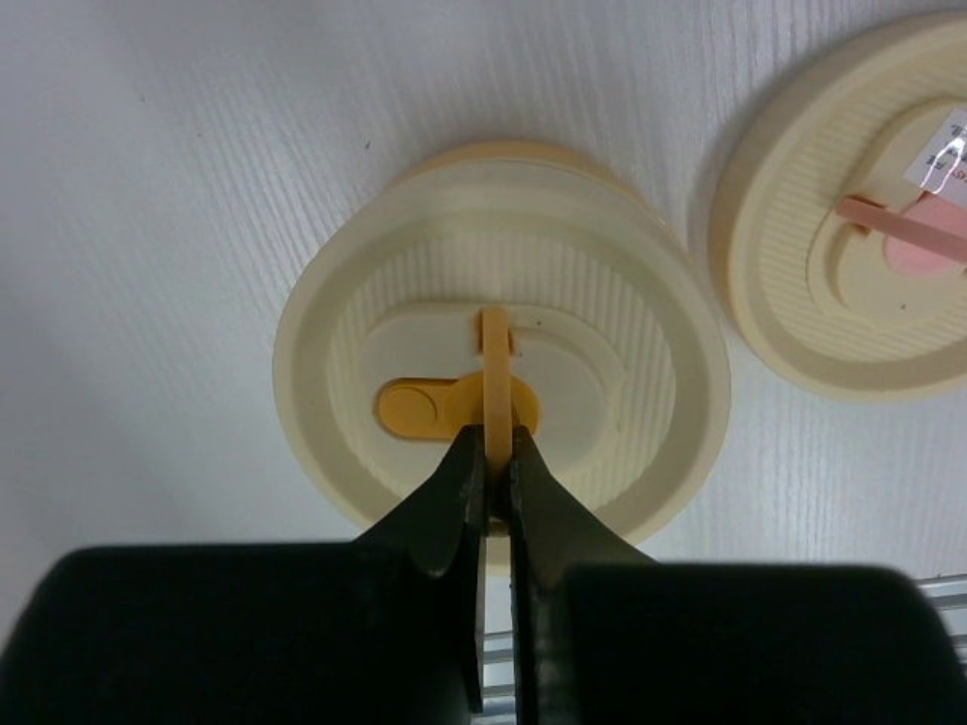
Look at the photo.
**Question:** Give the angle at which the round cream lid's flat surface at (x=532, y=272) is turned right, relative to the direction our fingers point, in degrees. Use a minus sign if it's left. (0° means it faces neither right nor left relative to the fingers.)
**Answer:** -4

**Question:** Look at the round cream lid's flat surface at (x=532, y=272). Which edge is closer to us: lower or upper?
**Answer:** the upper edge

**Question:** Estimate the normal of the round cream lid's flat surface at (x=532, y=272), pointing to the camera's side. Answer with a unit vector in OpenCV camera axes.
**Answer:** (-0.10, 0.46, -0.88)

